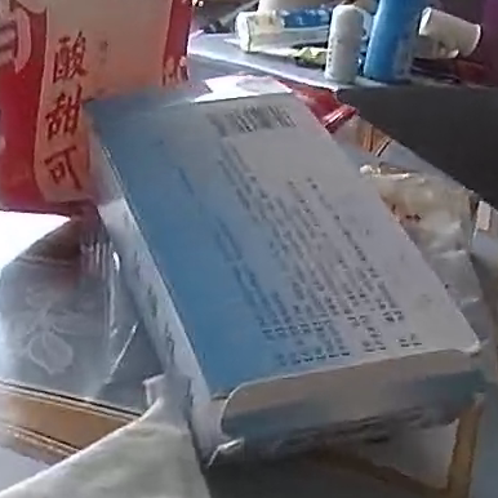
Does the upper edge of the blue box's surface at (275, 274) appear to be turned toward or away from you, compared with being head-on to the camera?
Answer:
Away.
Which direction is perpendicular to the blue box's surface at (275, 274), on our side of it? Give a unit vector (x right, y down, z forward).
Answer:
x=0.06, y=-0.76, z=-0.65
